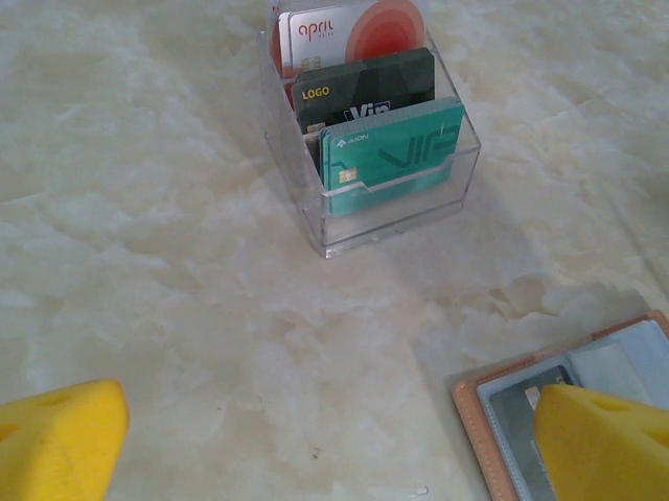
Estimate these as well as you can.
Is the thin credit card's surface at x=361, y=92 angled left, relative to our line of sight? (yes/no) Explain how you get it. Normal (right, down, forward): (0.41, 0.37, -0.84)
Result: No
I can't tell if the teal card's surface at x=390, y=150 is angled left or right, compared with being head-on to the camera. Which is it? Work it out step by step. Normal (right, down, forward): (0.43, 0.64, -0.63)
Result: Right
